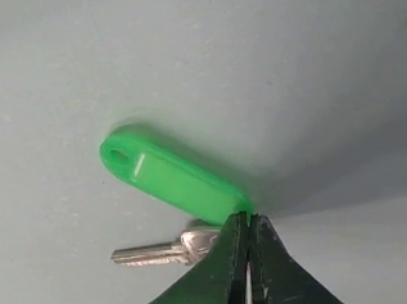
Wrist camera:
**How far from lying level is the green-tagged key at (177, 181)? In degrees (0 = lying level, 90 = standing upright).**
0 degrees

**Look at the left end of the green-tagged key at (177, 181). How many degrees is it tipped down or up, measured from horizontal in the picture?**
up by 30 degrees

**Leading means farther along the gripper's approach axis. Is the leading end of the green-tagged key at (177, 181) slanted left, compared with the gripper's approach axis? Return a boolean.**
true

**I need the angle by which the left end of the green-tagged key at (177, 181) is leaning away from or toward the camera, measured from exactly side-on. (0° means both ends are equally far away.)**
toward by 6 degrees

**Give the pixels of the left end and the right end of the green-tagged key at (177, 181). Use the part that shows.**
(105, 139) and (247, 221)

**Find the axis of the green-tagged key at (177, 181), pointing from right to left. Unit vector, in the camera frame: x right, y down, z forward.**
(-0.85, -0.51, -0.12)

